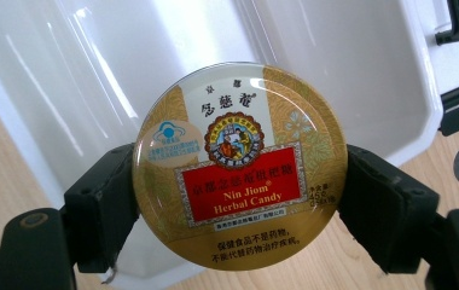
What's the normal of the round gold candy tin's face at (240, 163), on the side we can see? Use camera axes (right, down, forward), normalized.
[0.13, 0.19, -0.97]
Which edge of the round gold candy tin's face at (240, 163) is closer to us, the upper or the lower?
Upper.
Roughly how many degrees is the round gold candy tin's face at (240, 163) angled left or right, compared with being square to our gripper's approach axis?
Right by 4°.
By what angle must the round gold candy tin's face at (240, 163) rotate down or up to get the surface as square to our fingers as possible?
Turn it down by 6°.
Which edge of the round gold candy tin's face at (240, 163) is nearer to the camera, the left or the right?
Left.
